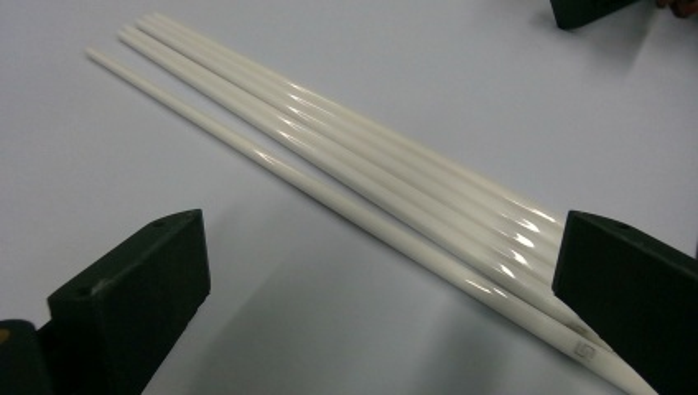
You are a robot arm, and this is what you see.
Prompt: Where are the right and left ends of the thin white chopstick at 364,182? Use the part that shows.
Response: 609,342 and 124,27

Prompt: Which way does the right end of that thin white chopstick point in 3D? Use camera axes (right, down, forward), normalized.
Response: x=0.81, y=0.54, z=-0.23

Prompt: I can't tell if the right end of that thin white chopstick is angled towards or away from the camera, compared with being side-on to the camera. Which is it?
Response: towards

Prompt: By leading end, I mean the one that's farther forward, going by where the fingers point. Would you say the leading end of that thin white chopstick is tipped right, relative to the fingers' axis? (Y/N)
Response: N

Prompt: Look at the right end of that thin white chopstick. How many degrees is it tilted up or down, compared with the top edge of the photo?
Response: down by 33 deg

